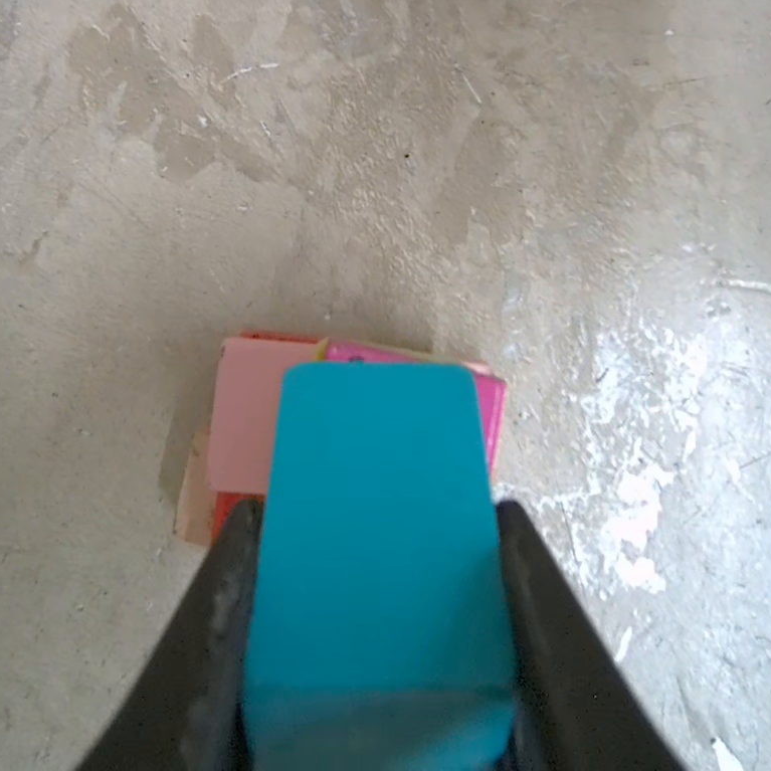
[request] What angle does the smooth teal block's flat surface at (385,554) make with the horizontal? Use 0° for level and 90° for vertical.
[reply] 45 degrees.
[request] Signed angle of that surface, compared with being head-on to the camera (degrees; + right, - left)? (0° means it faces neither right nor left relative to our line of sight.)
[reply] 2
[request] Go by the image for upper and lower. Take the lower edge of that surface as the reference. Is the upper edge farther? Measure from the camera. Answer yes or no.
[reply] Yes.
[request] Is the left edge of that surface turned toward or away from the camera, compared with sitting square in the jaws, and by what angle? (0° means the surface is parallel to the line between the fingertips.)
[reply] Toward the camera by 1 degree.
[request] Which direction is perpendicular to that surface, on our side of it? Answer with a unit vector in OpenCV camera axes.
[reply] x=0.03, y=-0.64, z=-0.77
